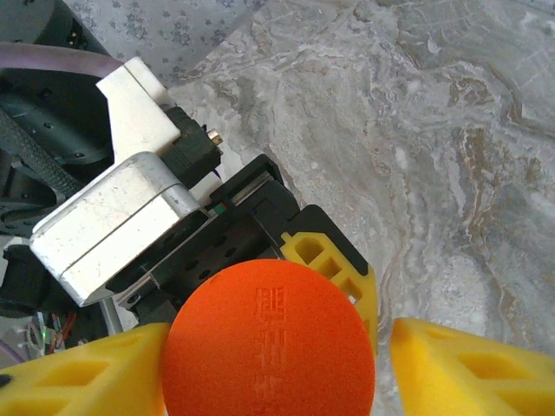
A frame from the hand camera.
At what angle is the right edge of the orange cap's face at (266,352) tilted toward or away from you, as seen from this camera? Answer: Toward me by 2 degrees.
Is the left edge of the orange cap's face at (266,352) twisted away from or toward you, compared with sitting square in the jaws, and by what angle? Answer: 0 degrees.
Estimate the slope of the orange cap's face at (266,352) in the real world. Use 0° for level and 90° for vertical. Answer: 21 degrees.
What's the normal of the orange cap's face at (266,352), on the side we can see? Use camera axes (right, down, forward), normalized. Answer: x=-0.01, y=-0.36, z=-0.93
